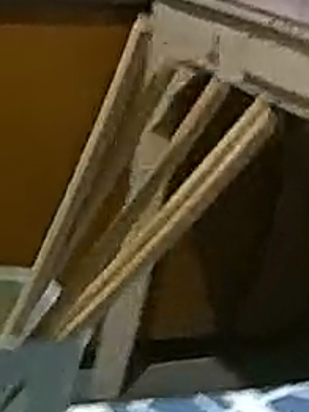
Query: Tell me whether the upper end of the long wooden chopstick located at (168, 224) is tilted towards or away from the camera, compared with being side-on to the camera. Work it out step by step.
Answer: Ends: upper (274, 107); lower (55, 337)
Axis, lower to upper (right, down, forward): x=0.68, y=-0.69, z=-0.23
Result: Towards.
